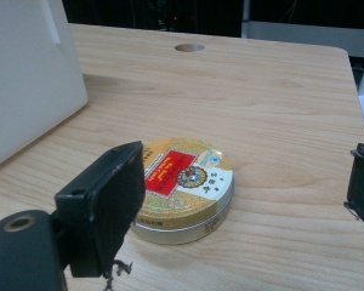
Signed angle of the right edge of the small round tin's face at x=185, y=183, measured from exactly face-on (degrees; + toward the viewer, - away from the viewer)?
7

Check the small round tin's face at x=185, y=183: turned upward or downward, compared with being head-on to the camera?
up

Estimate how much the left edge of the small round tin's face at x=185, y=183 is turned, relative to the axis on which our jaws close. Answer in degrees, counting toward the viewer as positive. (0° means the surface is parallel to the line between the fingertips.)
0

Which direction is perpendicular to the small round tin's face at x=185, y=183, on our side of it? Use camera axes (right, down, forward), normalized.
[-0.08, -0.80, -0.59]

